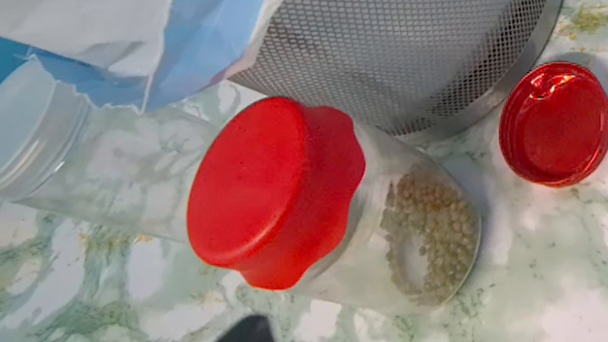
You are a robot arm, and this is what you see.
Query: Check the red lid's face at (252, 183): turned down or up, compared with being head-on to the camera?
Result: Up.
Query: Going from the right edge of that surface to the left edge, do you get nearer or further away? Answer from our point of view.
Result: Further away.
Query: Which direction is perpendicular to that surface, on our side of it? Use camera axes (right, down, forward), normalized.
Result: [-0.64, -0.33, -0.69]
